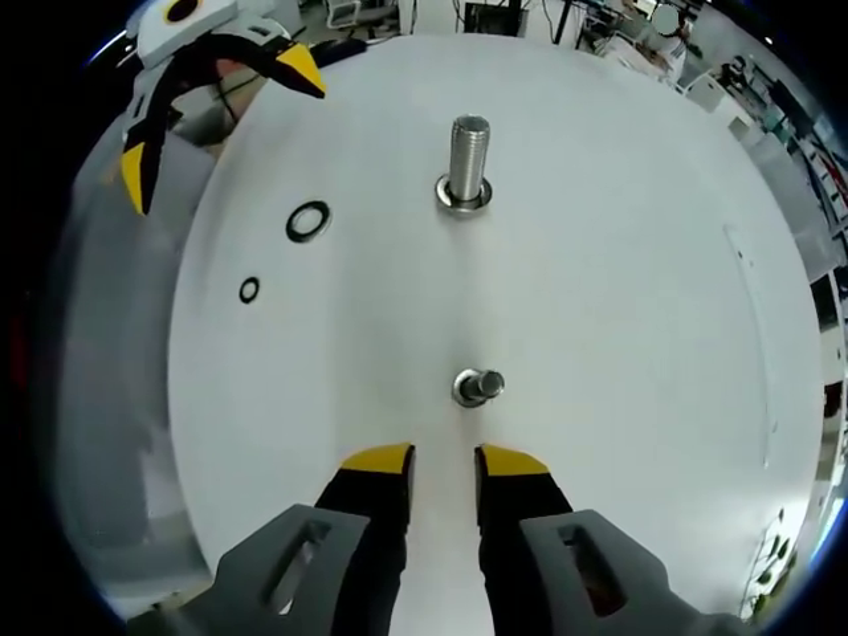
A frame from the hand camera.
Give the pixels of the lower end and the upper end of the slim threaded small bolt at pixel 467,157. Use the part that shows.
462,201 and 472,115
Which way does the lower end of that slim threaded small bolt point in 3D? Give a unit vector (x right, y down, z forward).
[0.04, 0.31, 0.95]
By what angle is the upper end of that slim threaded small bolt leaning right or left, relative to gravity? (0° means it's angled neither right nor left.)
1° right
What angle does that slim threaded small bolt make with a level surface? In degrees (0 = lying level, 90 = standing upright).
88°
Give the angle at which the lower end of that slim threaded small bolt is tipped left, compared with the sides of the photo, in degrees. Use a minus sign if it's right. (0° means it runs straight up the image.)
7
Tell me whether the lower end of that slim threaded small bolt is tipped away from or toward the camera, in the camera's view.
away
